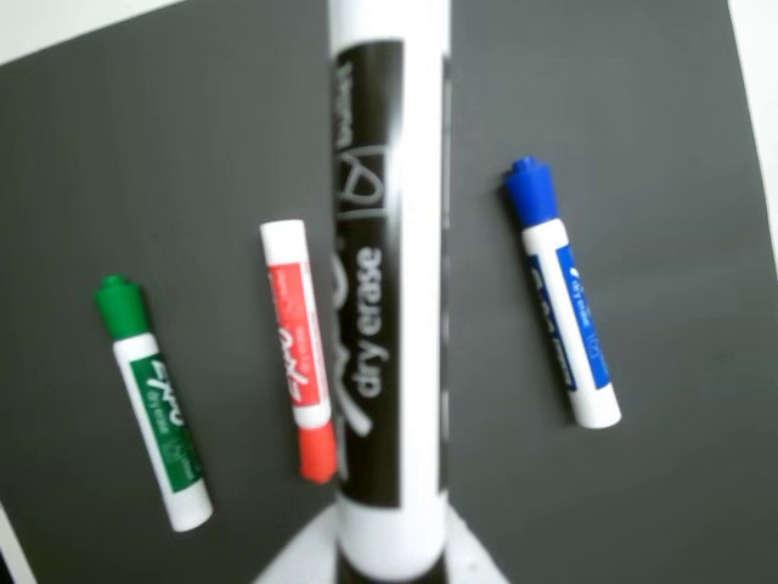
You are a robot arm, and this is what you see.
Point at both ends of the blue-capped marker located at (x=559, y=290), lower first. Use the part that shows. (x=598, y=429) and (x=522, y=158)
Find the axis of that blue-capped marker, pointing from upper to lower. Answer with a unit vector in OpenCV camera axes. [0.30, 0.95, 0.08]
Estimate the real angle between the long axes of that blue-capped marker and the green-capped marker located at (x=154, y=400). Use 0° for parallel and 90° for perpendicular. 2°
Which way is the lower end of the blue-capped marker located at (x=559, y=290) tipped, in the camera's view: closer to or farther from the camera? farther
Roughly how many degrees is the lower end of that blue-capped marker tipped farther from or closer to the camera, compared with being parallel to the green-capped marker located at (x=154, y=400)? 1° farther
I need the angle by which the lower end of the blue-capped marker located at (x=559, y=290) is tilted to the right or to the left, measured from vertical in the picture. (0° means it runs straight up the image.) 16° right
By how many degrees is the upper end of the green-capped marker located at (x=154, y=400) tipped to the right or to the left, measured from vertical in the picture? 19° left
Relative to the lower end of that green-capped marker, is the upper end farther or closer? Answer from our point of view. closer
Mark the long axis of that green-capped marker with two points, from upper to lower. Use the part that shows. (x=110, y=276) and (x=198, y=526)
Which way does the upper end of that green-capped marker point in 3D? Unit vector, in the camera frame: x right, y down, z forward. [-0.27, -0.96, -0.08]
